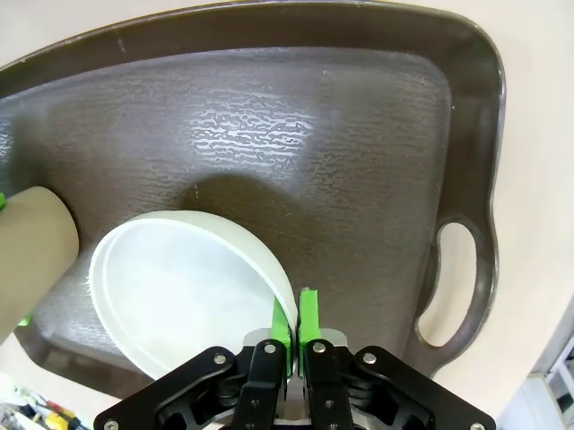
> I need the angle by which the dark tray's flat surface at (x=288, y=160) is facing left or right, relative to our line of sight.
6° left
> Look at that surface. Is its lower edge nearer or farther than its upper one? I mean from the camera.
Farther
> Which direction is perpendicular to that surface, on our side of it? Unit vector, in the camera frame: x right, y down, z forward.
(-0.11, 0.40, -0.91)
